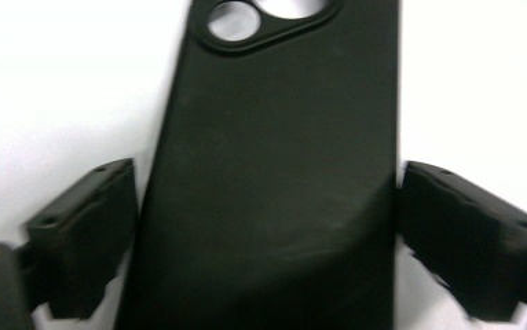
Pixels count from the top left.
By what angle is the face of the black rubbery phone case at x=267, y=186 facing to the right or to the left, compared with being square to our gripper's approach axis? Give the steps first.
Normal (right, down, forward): [0.08, -0.18, -0.98]
Fingers: [-0.08, -0.30, 0.95]
Result: 0 degrees

